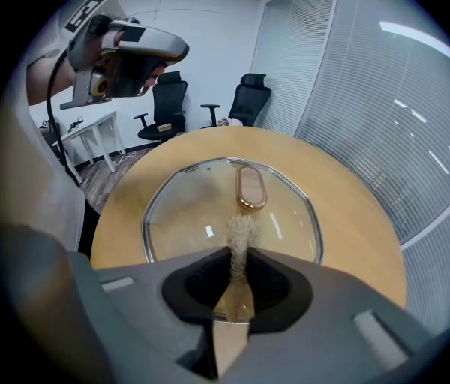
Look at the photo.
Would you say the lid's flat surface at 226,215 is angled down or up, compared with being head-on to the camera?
up

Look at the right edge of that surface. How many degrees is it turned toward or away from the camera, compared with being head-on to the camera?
6° away from the camera

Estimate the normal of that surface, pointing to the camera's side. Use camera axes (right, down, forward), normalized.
[0.08, -0.66, -0.75]

